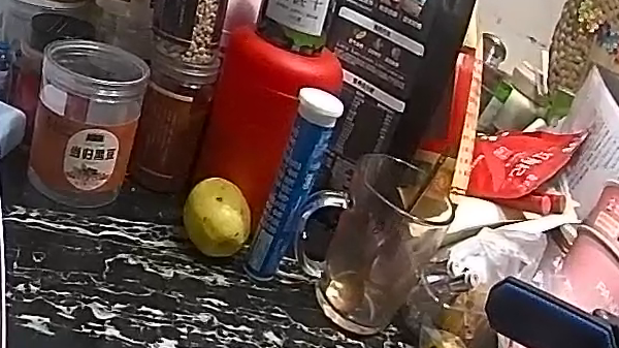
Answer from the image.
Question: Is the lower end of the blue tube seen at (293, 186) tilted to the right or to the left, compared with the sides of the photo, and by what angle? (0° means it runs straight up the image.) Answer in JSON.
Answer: {"direction": "left", "degrees": 20}

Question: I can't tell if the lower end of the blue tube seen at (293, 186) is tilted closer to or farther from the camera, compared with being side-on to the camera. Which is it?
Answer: Farther

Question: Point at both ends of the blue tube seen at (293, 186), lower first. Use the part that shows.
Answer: (255, 278) and (324, 91)

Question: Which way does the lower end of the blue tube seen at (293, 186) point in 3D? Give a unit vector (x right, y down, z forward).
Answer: (-0.35, 0.85, 0.40)

